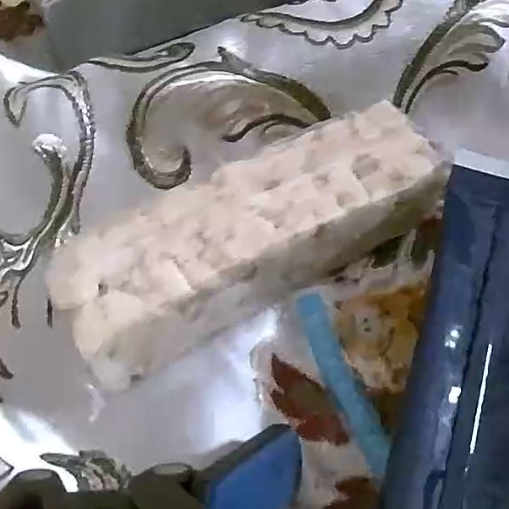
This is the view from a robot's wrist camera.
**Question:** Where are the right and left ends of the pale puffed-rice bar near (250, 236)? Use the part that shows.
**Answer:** (437, 142) and (70, 339)

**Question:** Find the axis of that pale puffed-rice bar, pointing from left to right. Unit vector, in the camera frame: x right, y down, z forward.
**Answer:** [0.83, -0.44, 0.34]

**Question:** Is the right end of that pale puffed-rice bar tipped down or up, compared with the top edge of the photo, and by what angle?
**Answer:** 28 degrees up.

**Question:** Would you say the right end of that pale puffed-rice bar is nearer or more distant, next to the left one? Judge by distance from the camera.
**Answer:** More distant.

